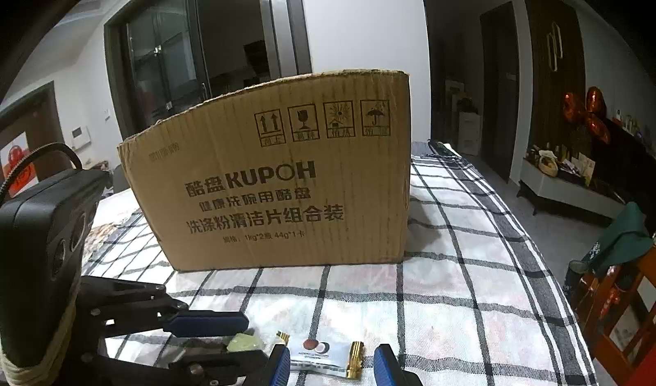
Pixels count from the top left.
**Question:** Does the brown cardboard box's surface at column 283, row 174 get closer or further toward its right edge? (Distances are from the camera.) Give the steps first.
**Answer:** Normal (right, down, forward): [-0.08, 0.45, -0.89]
Result: Closer

